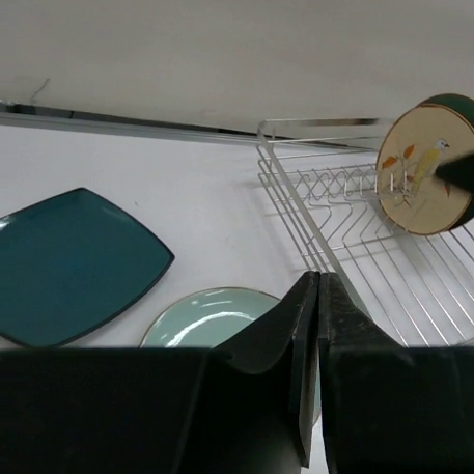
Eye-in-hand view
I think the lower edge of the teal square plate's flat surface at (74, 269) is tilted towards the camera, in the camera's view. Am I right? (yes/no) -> yes
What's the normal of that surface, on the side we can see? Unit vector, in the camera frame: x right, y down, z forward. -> [0.14, -0.62, -0.77]
